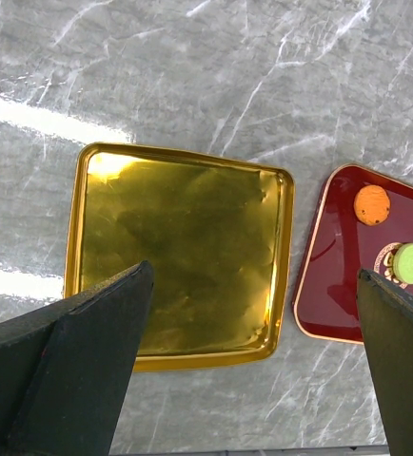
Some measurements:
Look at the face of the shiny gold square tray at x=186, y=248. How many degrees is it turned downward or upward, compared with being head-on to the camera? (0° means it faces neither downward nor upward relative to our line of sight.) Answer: down by 8 deg
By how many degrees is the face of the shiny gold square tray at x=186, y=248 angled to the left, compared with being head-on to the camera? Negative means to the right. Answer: -11
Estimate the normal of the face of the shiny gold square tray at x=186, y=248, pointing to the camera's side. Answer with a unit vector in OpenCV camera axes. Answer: [0.24, 0.09, -0.97]
